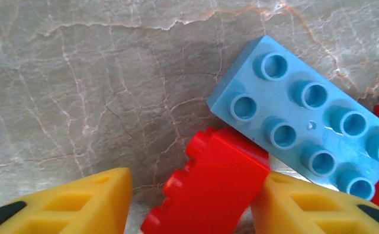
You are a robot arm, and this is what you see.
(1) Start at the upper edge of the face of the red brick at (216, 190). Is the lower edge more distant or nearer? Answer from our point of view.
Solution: More distant
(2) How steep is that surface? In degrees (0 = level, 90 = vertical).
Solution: 4 degrees
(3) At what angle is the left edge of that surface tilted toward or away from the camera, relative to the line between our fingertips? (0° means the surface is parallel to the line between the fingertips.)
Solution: 4 degrees away
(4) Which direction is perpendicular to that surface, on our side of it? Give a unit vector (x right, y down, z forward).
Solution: x=-0.07, y=0.22, z=-0.97
